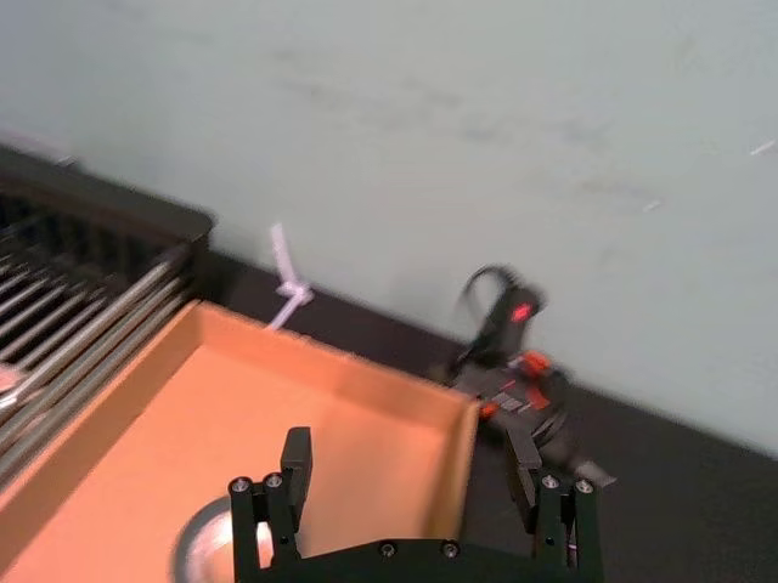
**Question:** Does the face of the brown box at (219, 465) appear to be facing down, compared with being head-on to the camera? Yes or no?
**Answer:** No

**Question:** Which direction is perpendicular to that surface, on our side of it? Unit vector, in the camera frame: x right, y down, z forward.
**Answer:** x=0.18, y=-0.76, z=-0.63

